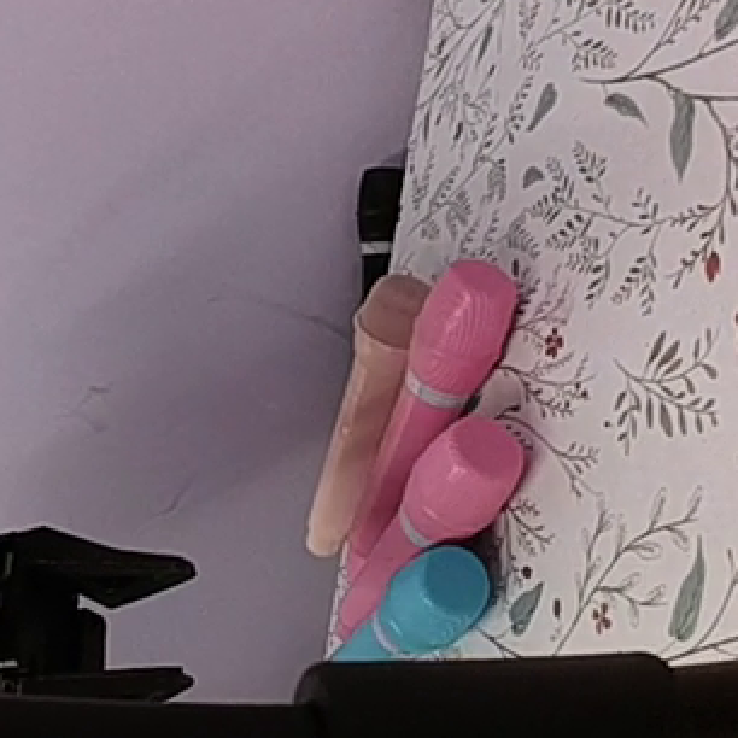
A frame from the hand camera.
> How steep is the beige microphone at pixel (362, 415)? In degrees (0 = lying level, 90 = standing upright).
5°
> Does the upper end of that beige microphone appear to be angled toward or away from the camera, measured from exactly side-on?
Toward the camera
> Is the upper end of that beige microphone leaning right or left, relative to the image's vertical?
Right
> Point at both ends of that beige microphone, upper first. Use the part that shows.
(403, 274) and (321, 557)
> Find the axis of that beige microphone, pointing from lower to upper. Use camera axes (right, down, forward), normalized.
[0.22, -0.77, -0.60]
